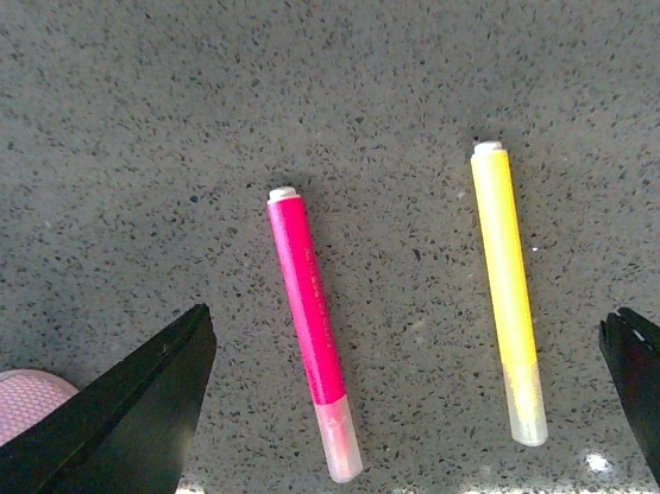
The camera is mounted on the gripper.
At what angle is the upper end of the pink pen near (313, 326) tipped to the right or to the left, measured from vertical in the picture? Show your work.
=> Ends: upper (282, 187); lower (347, 481)
Result: 12° left
